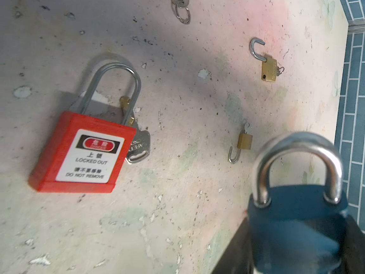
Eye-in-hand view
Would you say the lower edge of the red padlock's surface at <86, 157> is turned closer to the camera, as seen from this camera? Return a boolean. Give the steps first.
Normal (right, down, forward): (0.58, 0.14, -0.80)
Result: false
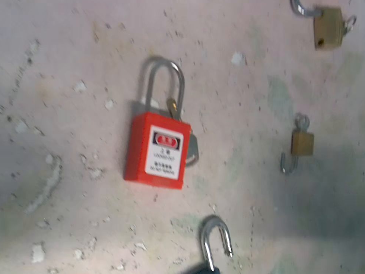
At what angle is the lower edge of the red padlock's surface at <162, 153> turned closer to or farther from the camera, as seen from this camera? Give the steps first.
Normal (right, down, forward): (0.62, -0.11, -0.77)
Result: 4° closer
